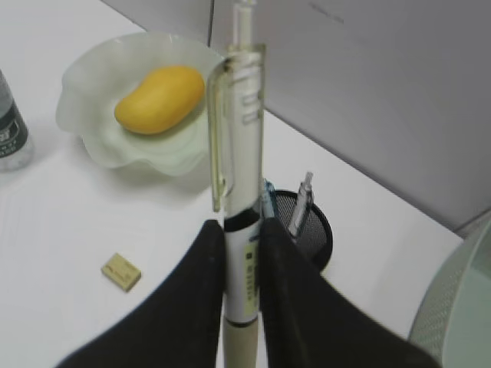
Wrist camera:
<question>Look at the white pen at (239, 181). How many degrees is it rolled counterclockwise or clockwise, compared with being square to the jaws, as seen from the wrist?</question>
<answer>CCW by 1°.</answer>
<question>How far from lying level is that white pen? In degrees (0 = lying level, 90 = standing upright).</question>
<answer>48°.</answer>
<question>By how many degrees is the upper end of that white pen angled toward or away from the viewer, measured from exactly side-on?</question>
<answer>Toward by 21°.</answer>
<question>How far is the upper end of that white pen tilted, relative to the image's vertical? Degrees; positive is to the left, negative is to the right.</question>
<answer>1</answer>
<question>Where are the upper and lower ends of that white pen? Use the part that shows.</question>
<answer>(237, 1) and (242, 367)</answer>
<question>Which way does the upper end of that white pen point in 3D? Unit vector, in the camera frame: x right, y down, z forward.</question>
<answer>x=-0.01, y=-0.96, z=-0.29</answer>
